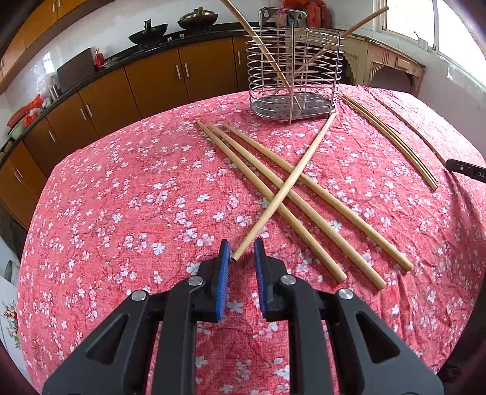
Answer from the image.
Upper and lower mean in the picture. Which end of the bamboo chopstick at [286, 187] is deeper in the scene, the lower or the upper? Upper.
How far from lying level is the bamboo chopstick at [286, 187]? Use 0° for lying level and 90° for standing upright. 0°.
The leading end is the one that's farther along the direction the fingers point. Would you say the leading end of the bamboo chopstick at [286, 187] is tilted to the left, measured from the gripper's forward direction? No.
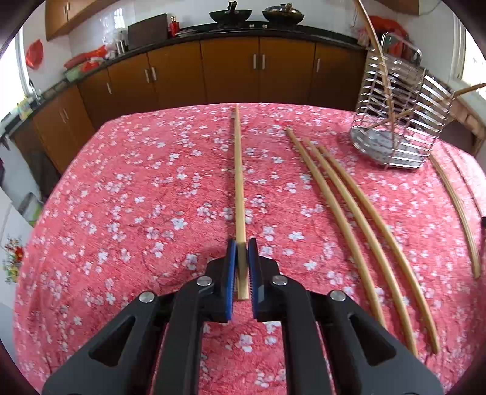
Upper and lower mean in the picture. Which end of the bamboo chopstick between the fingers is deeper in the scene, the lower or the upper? Upper.
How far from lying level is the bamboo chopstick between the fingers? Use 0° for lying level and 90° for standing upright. 0°.
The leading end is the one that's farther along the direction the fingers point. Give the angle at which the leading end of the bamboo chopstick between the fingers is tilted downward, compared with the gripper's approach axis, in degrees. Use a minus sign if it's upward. -36
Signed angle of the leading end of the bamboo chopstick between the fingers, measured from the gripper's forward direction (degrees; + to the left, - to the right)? 2
